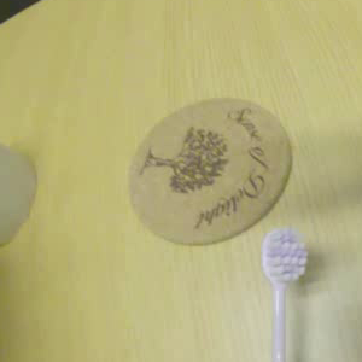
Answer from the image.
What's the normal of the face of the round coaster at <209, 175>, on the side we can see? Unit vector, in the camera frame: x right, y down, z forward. (-0.38, -0.46, -0.80)
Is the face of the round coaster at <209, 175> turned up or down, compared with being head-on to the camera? Up
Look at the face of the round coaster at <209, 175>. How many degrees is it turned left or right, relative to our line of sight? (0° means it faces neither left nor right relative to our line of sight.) Left by 21°
